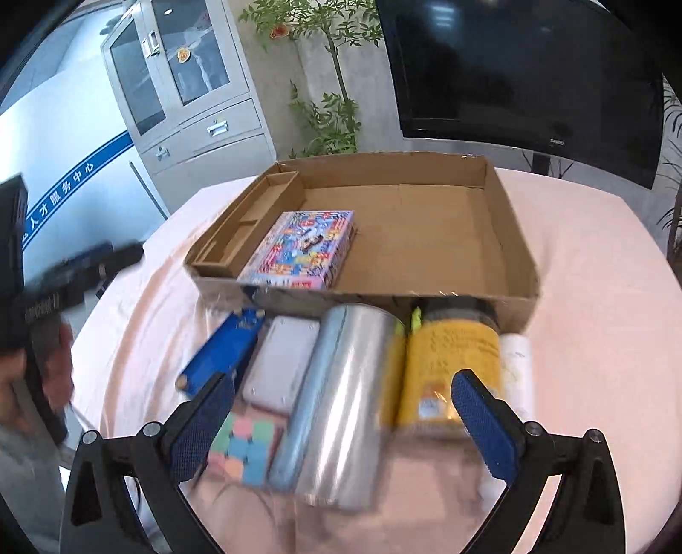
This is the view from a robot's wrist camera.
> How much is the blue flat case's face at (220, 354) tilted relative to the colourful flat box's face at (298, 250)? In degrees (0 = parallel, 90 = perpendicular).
14°.
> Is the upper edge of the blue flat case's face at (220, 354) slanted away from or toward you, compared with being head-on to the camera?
Away.
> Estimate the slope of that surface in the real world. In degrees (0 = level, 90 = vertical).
13°.
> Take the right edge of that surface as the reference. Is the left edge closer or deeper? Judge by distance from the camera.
Deeper.
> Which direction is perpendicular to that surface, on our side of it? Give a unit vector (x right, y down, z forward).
(-0.12, -0.83, -0.55)
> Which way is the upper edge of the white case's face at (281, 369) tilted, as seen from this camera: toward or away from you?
Away.
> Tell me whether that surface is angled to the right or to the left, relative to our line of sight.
Left.
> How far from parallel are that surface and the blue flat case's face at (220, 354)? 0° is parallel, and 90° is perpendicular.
14°.
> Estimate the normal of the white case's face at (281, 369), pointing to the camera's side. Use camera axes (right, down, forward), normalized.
(-0.19, -0.67, -0.72)
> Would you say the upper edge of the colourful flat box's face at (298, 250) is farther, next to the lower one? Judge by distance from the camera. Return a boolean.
True
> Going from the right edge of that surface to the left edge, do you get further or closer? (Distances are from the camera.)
Further.
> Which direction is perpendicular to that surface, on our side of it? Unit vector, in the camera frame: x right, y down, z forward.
(-0.19, -0.66, -0.72)
